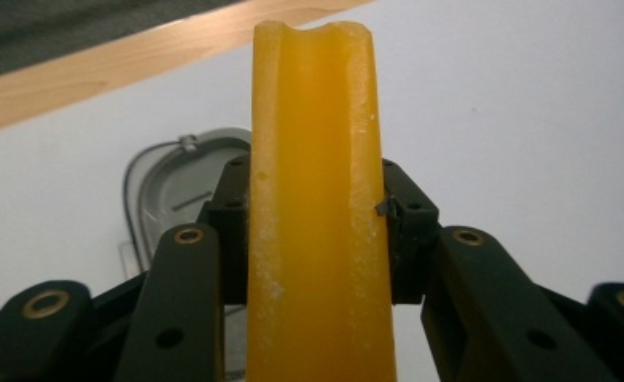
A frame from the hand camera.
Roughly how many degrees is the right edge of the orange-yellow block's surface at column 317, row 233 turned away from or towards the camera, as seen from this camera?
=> Away by 6 deg.
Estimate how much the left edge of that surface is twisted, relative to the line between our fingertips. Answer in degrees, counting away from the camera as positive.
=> -1
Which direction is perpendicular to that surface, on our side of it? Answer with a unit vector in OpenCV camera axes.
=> [0.09, -0.24, -0.97]
